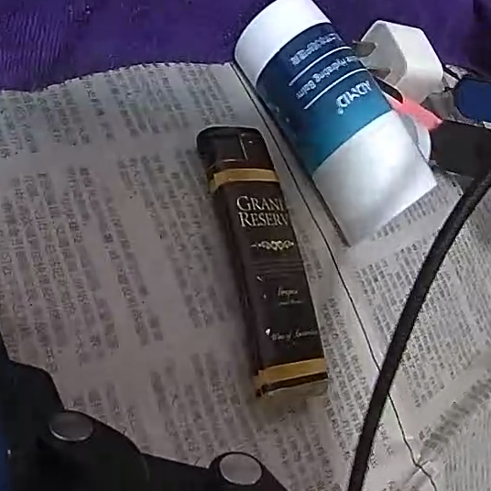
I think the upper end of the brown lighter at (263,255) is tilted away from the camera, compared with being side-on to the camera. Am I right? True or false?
true
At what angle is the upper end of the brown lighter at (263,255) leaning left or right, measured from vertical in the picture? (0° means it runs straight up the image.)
14 degrees left
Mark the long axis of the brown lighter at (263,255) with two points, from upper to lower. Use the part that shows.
(222,121) and (291,391)
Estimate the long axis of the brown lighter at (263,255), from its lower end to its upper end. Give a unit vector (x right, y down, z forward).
x=-0.26, y=-0.90, z=0.34
